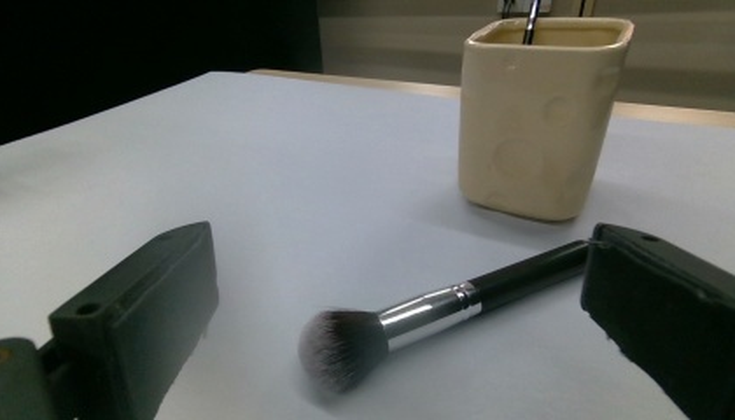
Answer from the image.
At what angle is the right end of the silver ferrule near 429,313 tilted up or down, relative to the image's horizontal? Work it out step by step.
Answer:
Ends: right 477,293; left 383,332
Result: Up by 23°.
